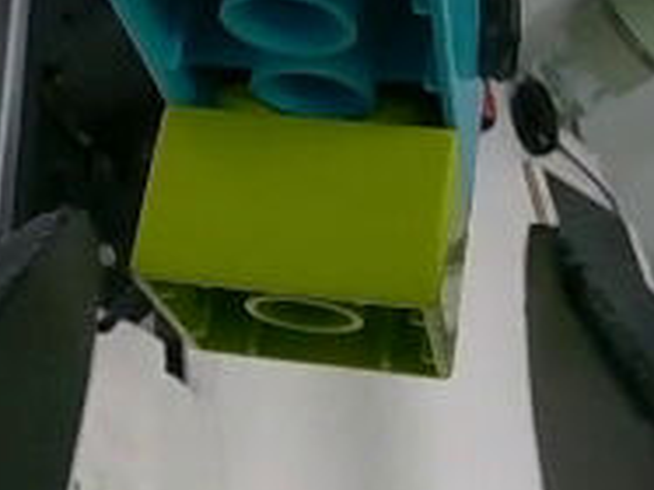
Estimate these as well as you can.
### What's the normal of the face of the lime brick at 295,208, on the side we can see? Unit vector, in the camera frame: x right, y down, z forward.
[-0.12, -0.29, -0.95]

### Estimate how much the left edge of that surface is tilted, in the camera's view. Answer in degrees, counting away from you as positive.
9

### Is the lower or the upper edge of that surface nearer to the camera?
the lower edge

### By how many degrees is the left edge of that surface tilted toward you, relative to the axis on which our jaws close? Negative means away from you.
-6

